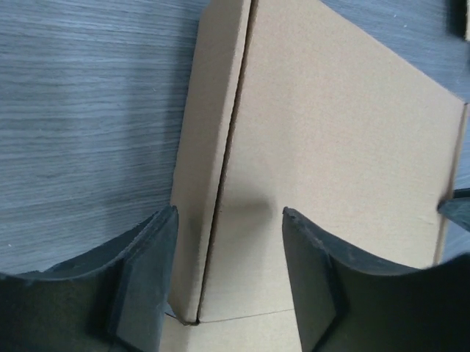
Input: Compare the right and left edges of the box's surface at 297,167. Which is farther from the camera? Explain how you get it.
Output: Normal (right, down, forward): [0.53, 0.12, -0.84]
Result: the right edge
